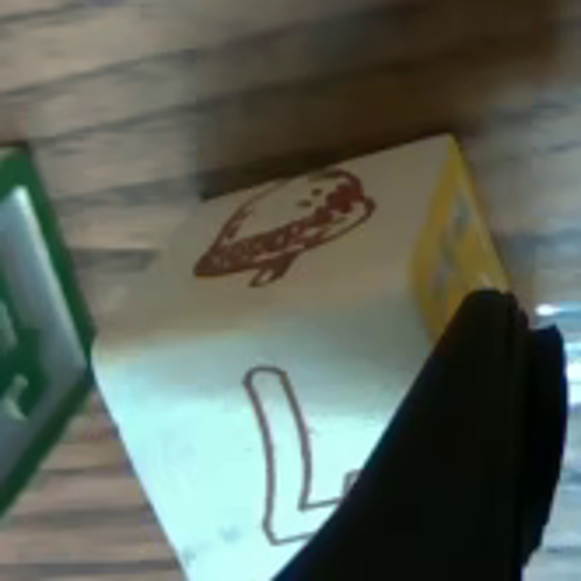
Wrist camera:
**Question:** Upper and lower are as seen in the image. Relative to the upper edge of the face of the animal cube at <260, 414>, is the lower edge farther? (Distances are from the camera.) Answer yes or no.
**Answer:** yes

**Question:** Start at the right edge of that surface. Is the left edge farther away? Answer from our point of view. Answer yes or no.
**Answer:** yes

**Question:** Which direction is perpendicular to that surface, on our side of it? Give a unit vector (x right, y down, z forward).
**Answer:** (-0.25, 0.45, -0.86)

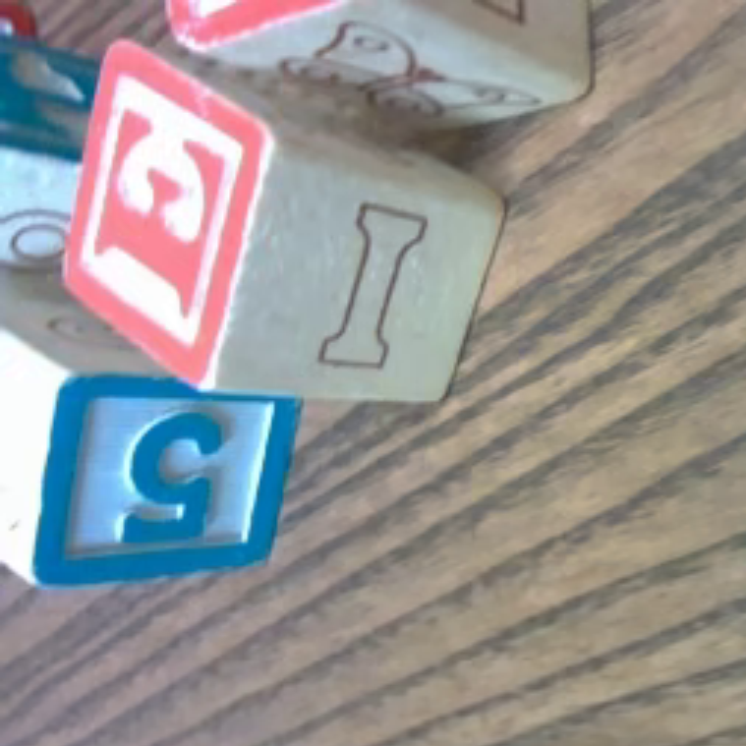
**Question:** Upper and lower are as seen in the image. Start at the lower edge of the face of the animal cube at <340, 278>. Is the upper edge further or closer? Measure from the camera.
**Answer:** closer

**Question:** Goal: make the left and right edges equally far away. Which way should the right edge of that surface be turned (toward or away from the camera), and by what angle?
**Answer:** turn it toward the camera by 34 deg

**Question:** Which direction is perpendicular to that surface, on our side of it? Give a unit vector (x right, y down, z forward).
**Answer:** (0.54, 0.41, -0.73)

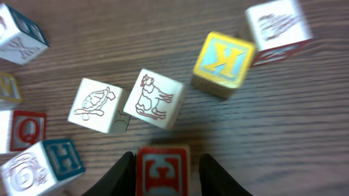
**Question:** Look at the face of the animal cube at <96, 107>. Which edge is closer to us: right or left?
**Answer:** the right edge

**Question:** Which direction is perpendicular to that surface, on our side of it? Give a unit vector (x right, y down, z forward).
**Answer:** (-0.12, -0.15, -0.98)

